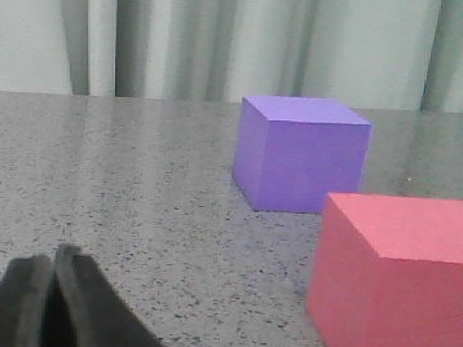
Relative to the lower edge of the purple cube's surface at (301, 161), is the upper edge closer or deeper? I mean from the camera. closer
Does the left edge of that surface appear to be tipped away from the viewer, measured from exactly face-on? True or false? false
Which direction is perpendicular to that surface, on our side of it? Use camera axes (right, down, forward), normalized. x=0.18, y=0.39, z=-0.90
